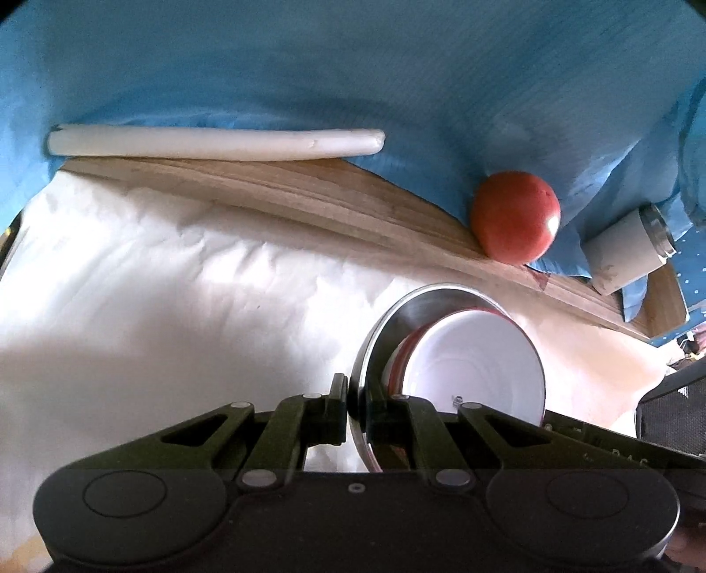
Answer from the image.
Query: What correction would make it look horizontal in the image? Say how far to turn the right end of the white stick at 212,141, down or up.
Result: turn it up by 1 deg
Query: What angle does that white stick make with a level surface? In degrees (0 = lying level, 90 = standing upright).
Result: 1 deg
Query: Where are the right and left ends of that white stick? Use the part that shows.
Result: 381,159 and 47,152
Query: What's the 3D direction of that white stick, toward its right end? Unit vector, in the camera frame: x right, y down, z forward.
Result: (0.93, 0.01, 0.37)
